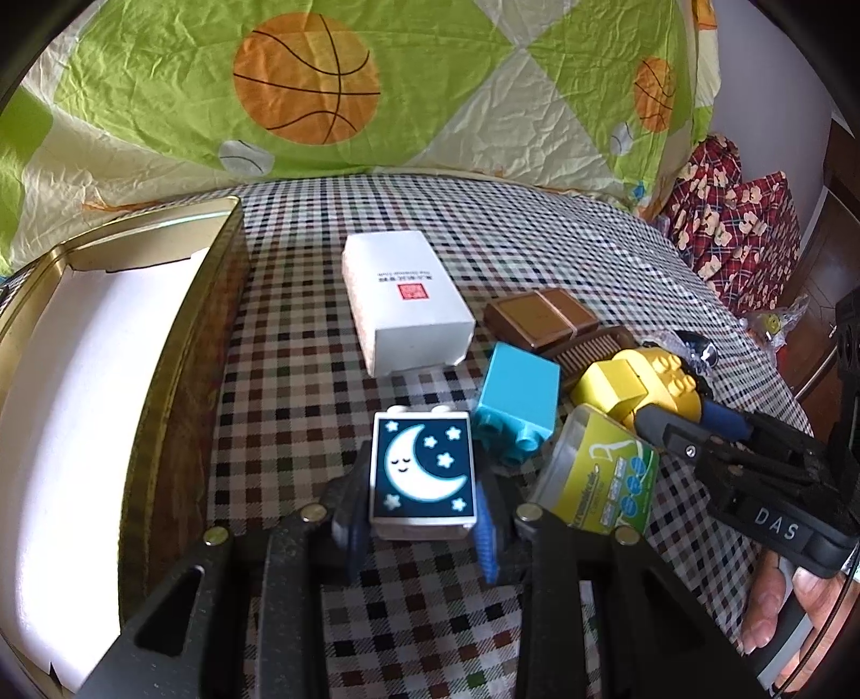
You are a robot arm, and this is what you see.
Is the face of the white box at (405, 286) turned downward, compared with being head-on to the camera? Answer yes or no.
no
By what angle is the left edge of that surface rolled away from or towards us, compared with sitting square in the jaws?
7° towards
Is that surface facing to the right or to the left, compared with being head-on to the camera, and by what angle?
10° right
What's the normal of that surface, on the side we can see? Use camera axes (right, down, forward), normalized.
(0.15, -0.68, -0.72)
